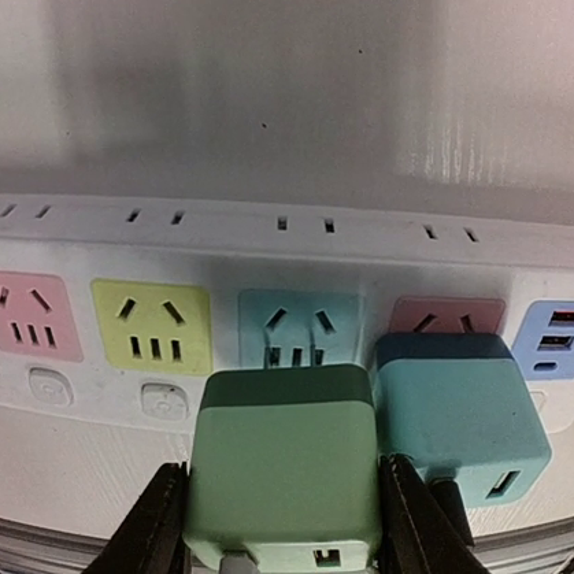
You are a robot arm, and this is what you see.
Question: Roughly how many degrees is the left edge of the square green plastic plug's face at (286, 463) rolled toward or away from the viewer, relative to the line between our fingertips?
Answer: 3 deg away

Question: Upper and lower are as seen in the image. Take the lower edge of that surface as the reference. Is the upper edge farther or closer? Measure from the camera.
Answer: Farther

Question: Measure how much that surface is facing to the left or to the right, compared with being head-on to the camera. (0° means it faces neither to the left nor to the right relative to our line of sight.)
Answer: 4 deg left

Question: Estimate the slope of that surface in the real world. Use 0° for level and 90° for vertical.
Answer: 78 deg

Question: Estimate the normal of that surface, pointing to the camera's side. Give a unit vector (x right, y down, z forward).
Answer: [-0.06, -0.68, -0.73]

